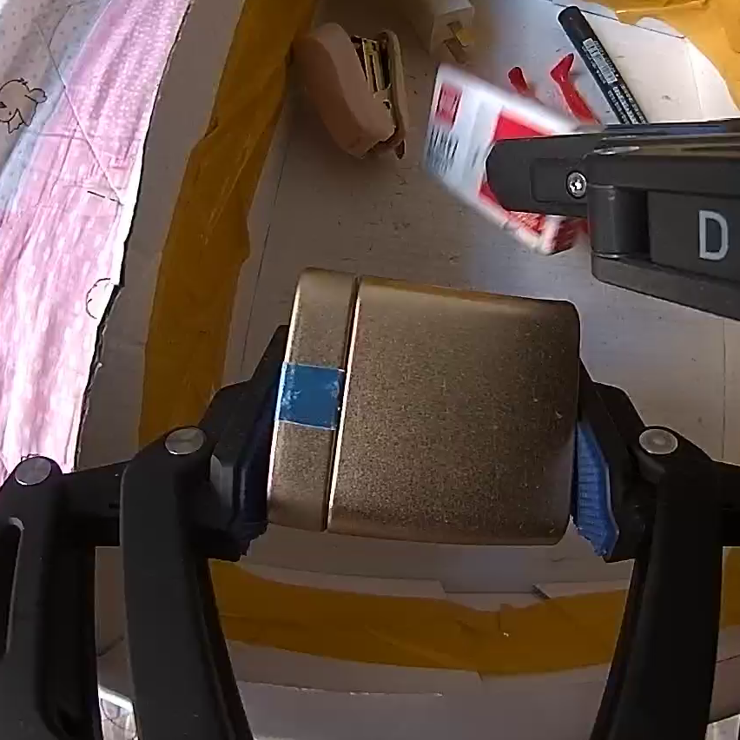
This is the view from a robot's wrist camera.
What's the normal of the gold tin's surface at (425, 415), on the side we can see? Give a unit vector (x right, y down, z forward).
(0.05, -0.12, -0.99)
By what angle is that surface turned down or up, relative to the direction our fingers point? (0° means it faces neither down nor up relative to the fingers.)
41° up.
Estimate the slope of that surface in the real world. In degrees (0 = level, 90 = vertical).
4°.
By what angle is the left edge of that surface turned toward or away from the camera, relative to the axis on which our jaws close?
7° toward the camera.
